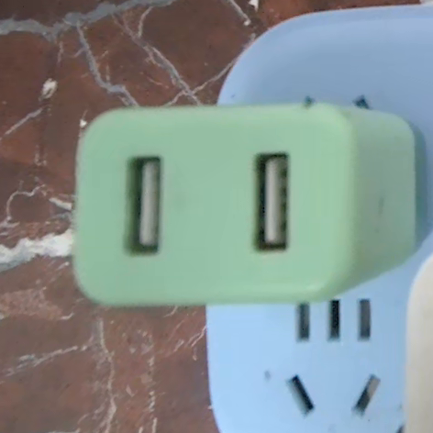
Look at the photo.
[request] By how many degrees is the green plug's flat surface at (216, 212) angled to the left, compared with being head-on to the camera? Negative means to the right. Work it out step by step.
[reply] Normal (right, down, forward): [-0.48, 0.06, -0.87]
Result: 29
